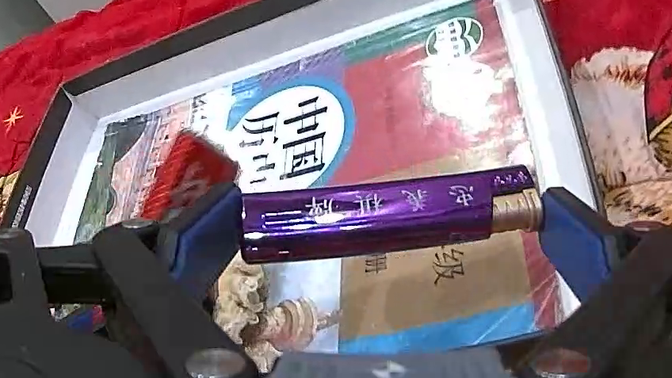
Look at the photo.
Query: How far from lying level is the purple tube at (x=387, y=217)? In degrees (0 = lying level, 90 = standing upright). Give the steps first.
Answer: Ends: left (x=239, y=237); right (x=535, y=190)
Axis, right to left (right, down, forward): (-0.99, 0.14, -0.07)
Up: (-0.45, -0.53, -0.72)
Result: 25 degrees
